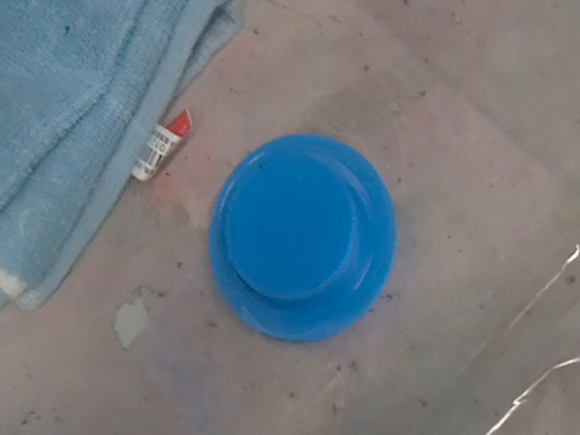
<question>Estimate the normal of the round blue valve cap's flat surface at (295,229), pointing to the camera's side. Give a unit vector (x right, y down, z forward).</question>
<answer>(-0.31, -0.35, -0.88)</answer>
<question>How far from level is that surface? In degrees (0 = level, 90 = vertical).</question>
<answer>5°</answer>
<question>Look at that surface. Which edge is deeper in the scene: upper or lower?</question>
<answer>The upper edge</answer>
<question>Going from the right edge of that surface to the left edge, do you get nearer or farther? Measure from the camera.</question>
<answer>Farther</answer>
